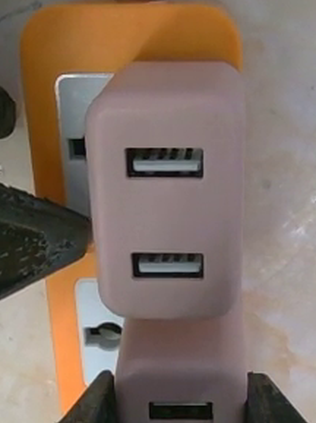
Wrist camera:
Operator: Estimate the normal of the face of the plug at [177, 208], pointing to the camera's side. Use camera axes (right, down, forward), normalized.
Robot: [-0.10, 0.30, -0.95]
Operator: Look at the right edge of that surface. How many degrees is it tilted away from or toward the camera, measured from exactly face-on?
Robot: toward the camera by 4°
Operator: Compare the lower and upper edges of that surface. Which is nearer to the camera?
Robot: the upper edge
